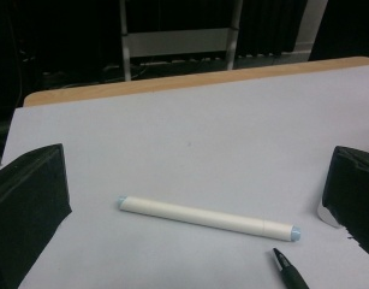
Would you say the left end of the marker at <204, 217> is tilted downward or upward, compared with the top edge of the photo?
upward
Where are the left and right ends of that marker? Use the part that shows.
<117, 202> and <300, 234>
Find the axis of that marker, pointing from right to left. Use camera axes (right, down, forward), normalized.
[-0.99, -0.13, 0.11]
